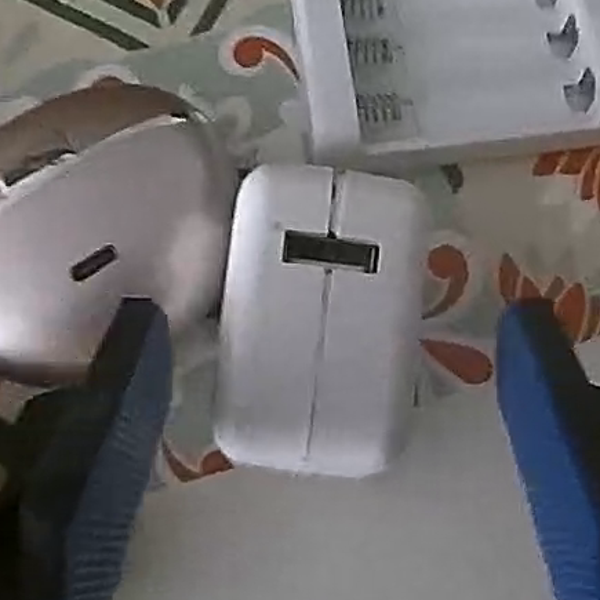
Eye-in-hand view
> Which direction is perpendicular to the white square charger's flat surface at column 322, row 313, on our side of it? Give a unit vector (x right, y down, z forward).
(0.04, -0.28, -0.96)
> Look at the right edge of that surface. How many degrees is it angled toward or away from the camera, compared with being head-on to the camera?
4 degrees away
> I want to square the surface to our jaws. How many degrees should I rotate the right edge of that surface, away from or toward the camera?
turn it 3 degrees toward the camera
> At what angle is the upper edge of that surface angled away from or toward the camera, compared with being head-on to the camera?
15 degrees away
